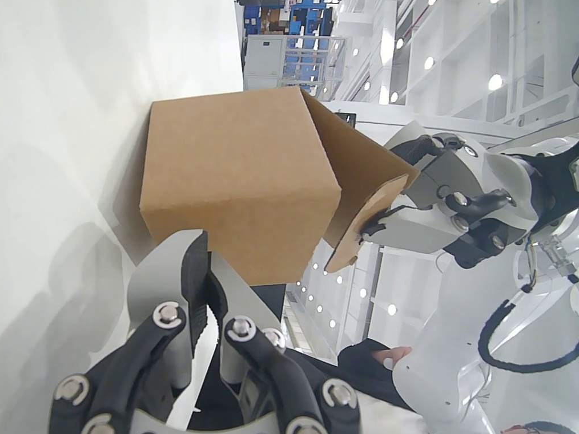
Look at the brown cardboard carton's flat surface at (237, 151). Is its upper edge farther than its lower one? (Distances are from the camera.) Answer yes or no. Yes
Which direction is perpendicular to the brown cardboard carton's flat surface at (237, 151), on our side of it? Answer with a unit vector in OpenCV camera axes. x=0.18, y=-0.60, z=-0.78
